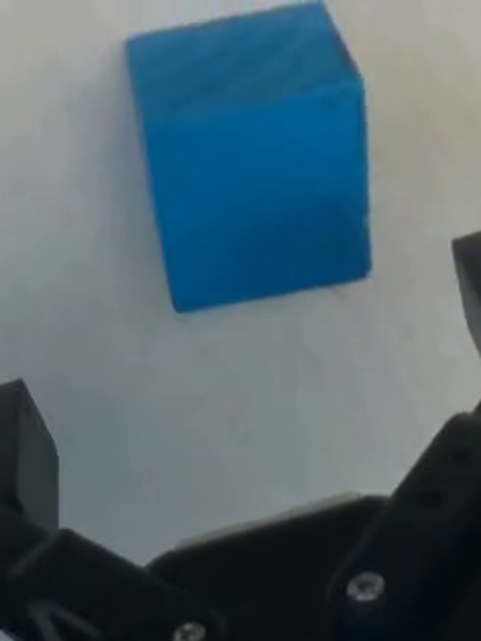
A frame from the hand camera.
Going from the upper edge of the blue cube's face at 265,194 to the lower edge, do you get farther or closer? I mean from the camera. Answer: Farther
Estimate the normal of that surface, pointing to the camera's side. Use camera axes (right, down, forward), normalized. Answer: (0.09, 0.54, -0.84)
